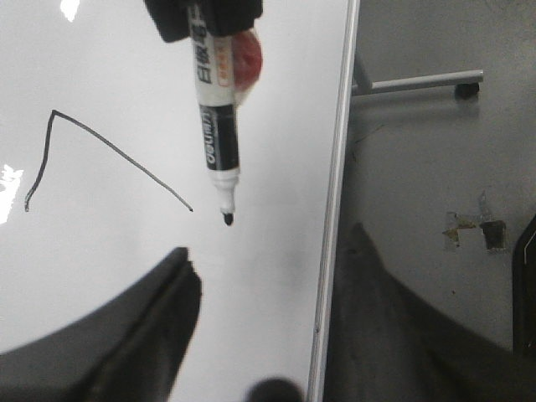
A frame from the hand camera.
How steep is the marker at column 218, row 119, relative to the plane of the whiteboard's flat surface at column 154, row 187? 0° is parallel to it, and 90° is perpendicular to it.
30 deg
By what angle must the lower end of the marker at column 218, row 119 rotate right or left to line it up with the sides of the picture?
Turn it 7 deg left
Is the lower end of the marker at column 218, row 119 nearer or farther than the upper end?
Farther
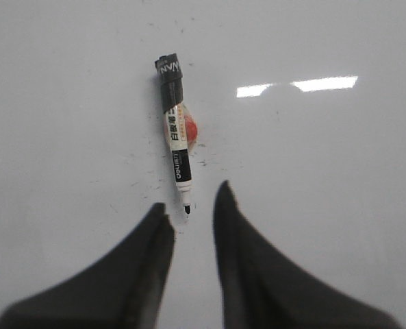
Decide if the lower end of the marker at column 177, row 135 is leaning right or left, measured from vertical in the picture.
Right
